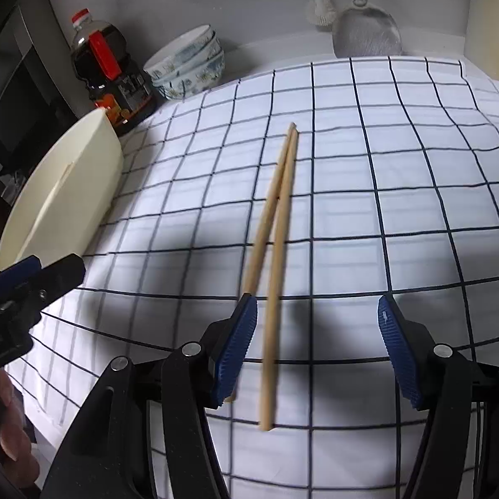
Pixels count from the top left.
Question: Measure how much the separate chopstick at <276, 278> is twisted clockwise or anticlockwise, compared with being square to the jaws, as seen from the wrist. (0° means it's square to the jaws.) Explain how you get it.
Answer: Ends: upper <296, 124>; lower <266, 430>
Axis, lower to upper (right, down, forward): (0.15, -0.89, 0.43)
Fingers: (0.25, -0.29, 0.93)
Result: 2 deg clockwise

